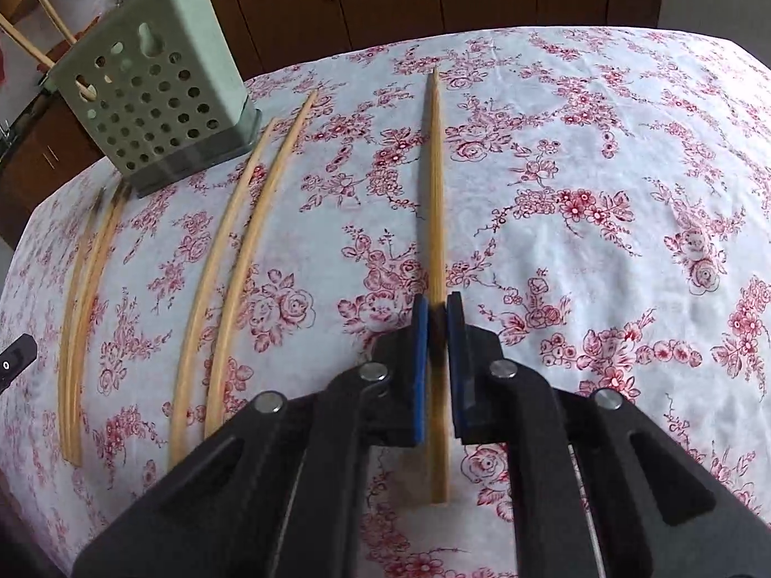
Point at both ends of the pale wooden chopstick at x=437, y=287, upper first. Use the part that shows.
x=435, y=68 and x=439, y=503

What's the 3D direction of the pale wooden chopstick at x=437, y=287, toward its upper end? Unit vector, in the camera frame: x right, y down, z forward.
(0.07, -0.89, 0.45)

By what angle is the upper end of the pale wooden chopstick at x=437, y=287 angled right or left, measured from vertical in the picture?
1° left

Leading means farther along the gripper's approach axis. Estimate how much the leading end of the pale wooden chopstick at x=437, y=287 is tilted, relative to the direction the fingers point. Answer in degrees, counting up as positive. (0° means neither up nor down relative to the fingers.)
37

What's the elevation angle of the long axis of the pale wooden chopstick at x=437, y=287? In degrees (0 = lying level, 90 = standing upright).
0°

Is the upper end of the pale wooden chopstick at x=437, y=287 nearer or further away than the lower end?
Further away

